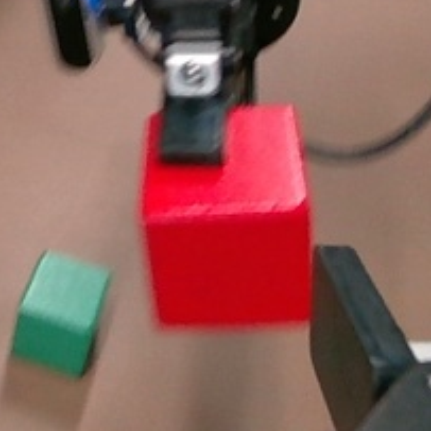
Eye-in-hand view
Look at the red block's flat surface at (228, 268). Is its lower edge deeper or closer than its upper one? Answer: deeper
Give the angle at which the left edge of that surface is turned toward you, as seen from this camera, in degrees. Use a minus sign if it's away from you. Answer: 1
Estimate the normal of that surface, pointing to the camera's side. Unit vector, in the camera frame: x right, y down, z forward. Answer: x=0.00, y=0.65, z=-0.76
